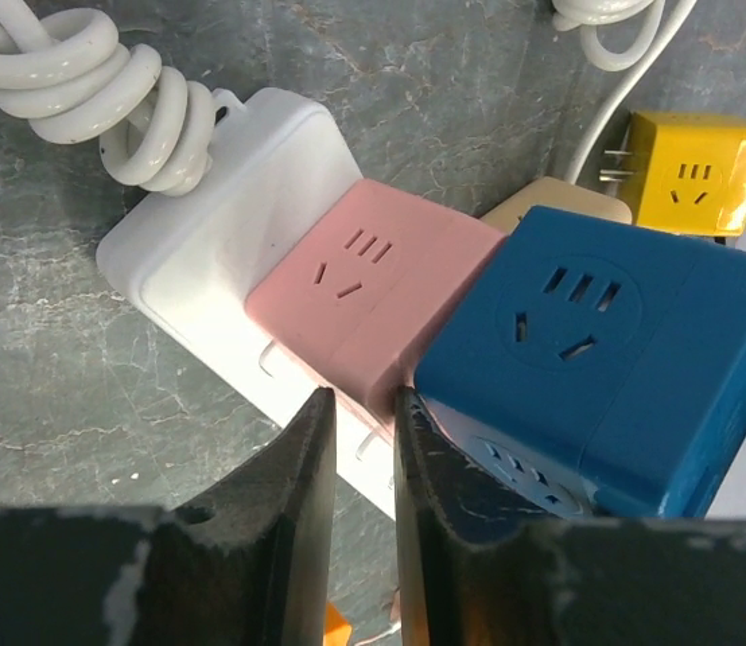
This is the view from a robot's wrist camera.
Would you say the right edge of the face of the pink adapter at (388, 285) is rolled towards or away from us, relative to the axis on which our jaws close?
towards
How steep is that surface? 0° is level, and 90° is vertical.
88 degrees
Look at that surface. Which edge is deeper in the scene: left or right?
left
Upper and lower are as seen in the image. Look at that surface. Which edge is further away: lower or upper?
upper
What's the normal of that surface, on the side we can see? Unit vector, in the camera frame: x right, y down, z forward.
x=-0.34, y=-0.51, z=-0.79
